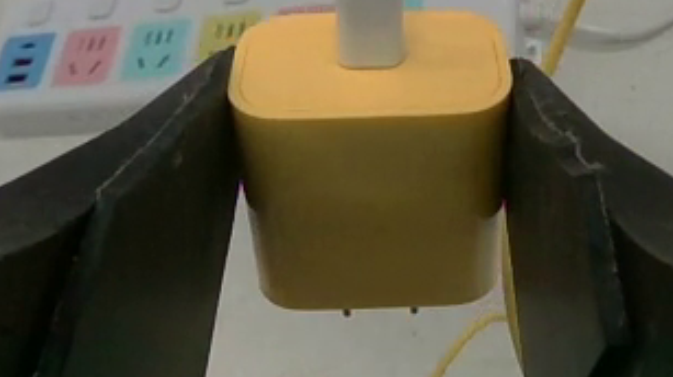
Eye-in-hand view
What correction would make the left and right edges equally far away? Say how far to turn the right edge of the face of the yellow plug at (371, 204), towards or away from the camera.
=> turn it away from the camera by 2 degrees
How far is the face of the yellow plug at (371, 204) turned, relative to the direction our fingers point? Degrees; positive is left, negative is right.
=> -1
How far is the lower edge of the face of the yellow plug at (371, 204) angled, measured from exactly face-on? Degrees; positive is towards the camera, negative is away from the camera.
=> -46
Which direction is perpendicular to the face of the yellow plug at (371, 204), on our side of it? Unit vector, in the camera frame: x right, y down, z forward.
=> [-0.06, 0.70, -0.71]
